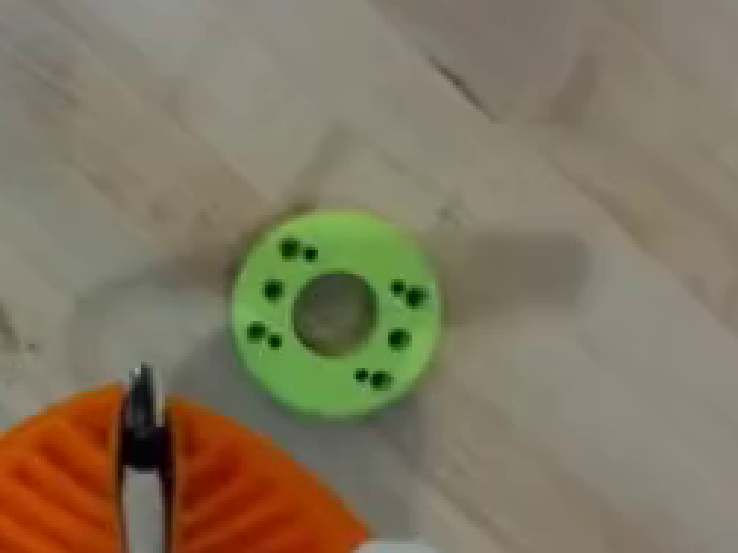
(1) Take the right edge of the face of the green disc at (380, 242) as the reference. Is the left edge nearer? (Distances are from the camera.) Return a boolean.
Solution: True
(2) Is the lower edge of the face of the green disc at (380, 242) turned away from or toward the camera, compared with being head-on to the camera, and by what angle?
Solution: Away by 1 degree
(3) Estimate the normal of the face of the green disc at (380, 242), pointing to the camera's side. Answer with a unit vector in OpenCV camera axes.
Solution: x=0.14, y=0.04, z=-0.99
